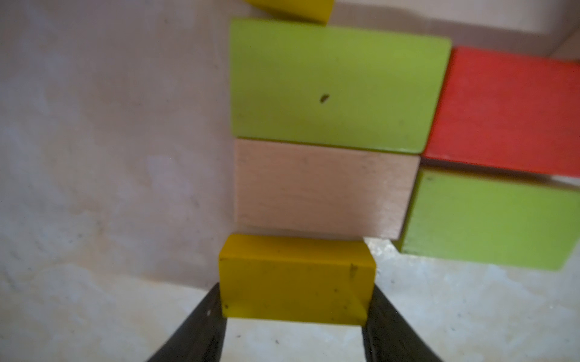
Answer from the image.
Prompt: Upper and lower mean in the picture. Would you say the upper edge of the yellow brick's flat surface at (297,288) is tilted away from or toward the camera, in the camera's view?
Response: toward the camera

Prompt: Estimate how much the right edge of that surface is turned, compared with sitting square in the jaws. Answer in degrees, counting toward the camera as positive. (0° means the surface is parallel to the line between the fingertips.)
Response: 1

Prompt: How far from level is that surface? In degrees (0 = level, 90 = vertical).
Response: 2°

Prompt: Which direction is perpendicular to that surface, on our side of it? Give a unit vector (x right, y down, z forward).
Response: x=-0.03, y=0.29, z=-0.96

